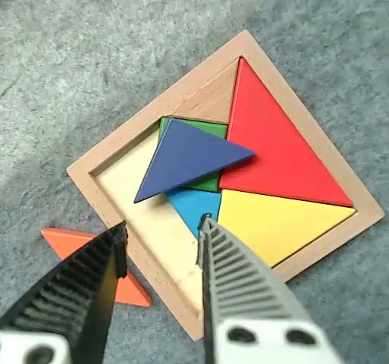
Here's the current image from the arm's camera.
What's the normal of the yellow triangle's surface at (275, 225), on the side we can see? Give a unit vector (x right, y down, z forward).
(0.04, 0.08, -1.00)
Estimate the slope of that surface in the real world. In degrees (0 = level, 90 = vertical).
1°
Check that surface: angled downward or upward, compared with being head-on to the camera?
down
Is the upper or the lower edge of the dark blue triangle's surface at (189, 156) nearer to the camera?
lower
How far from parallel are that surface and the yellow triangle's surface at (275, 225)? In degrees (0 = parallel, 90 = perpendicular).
9°
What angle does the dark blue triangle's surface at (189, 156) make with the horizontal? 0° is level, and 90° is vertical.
9°
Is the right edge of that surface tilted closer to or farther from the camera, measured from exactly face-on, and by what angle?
closer by 1°
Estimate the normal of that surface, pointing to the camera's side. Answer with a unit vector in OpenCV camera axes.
(0.00, -0.08, -1.00)
